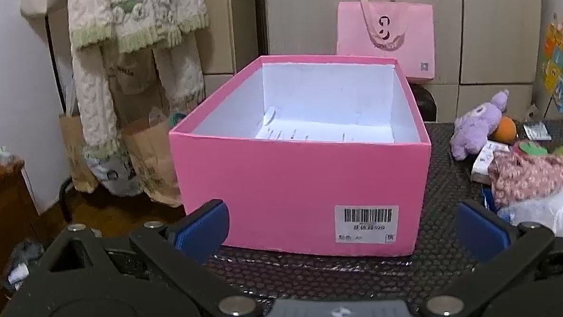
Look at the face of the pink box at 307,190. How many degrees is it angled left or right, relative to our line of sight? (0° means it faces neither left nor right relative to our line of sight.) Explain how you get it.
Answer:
Normal (right, down, forward): [-0.22, 0.45, -0.87]
Result: Left by 10 degrees.
